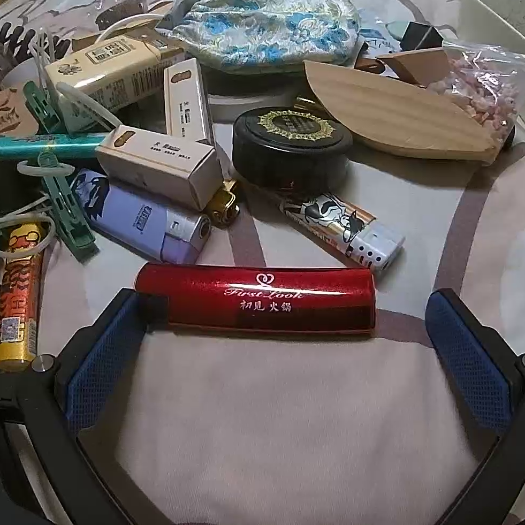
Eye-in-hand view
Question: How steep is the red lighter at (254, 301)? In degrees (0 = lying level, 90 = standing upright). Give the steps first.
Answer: Ends: right (376, 301); left (133, 292)
Axis, left to right (right, down, forward): x=0.99, y=0.01, z=-0.14
Up: x=-0.13, y=-0.48, z=-0.87
Result: 1°

